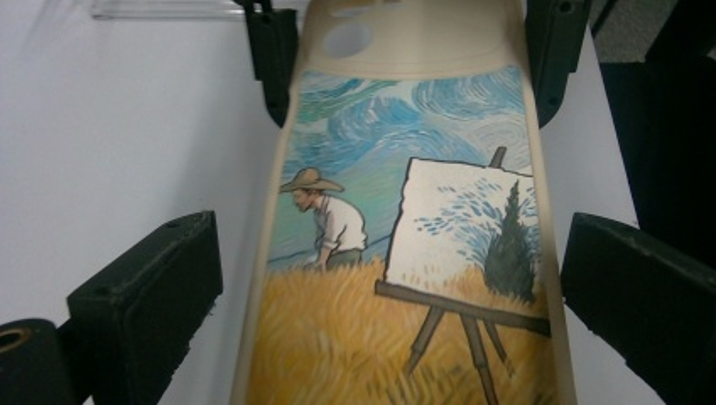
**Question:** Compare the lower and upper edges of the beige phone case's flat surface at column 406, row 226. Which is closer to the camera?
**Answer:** lower

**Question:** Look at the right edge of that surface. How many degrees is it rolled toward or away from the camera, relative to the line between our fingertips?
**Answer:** toward by 4 degrees

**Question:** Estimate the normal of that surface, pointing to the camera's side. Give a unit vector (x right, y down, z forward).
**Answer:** [-0.08, -0.41, -0.91]

